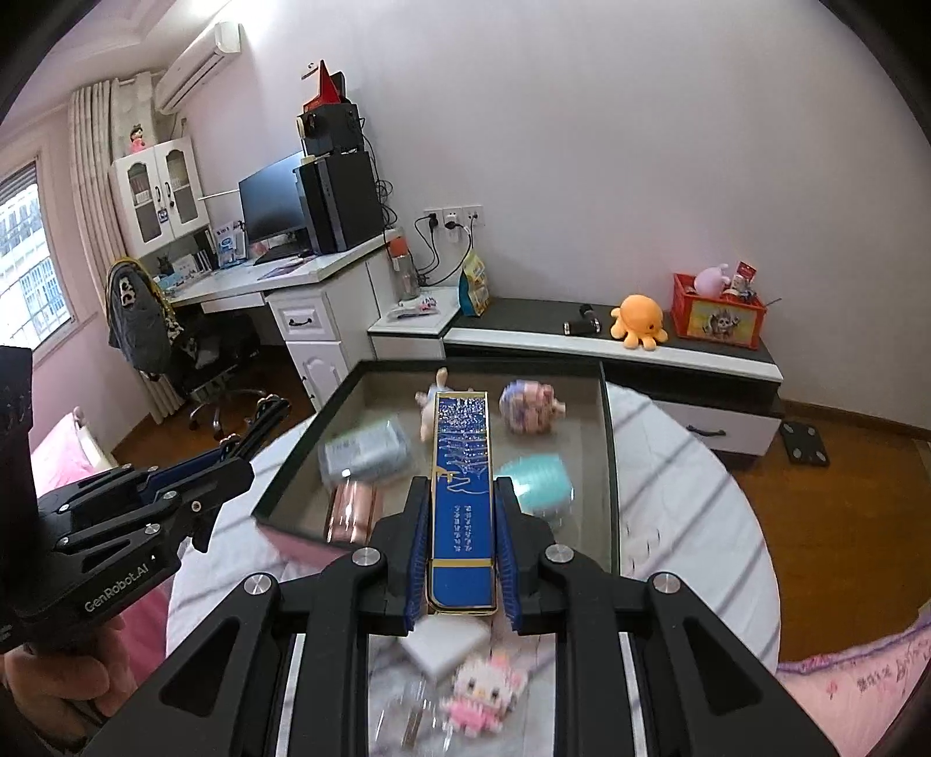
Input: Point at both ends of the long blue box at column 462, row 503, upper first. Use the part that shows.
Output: column 463, row 390 and column 460, row 614
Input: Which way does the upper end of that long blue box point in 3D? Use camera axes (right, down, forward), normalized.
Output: (0.00, -0.77, 0.64)
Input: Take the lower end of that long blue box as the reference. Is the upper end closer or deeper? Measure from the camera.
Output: deeper
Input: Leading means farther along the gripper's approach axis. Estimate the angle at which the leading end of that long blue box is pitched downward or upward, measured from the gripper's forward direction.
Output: 39 degrees up
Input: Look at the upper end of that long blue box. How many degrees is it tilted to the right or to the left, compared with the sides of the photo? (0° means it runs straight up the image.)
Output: 1 degree right
